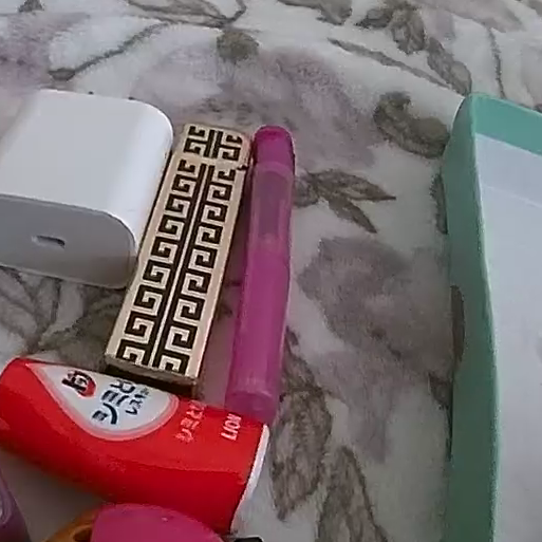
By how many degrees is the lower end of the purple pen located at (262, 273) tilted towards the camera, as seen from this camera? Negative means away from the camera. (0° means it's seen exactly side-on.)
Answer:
38
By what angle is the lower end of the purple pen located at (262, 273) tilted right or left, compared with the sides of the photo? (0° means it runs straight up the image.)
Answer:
6° left
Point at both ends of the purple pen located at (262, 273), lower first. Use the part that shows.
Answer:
(244, 420) and (272, 126)
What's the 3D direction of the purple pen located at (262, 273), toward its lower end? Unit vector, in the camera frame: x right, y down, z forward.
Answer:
[-0.08, 0.80, -0.60]
